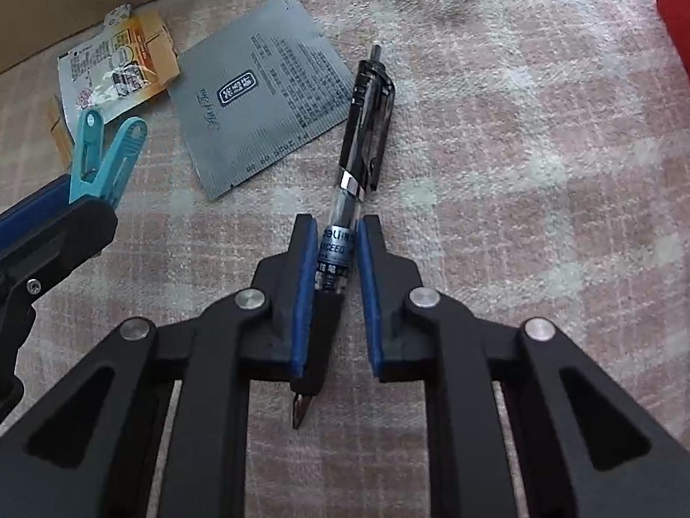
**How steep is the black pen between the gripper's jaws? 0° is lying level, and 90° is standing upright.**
2°

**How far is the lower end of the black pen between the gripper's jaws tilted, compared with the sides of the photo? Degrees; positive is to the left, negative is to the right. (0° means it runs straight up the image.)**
12

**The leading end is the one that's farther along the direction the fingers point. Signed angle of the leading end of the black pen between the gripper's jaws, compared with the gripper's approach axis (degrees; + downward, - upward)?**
-56

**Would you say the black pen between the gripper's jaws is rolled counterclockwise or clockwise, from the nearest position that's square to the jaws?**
CW

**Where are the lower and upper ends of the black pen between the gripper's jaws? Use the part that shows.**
[298, 429] and [380, 45]

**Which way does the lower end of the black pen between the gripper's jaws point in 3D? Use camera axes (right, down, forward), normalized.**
x=-0.20, y=0.98, z=0.01

